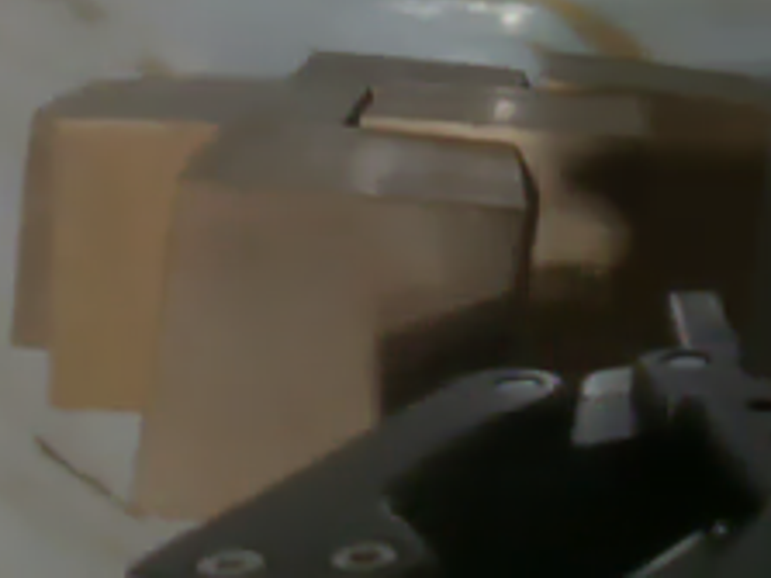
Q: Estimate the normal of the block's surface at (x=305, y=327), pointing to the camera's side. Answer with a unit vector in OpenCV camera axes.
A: x=-0.09, y=0.25, z=-0.96
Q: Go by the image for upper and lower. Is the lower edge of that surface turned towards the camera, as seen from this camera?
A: no
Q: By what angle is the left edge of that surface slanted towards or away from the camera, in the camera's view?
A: away from the camera by 8 deg
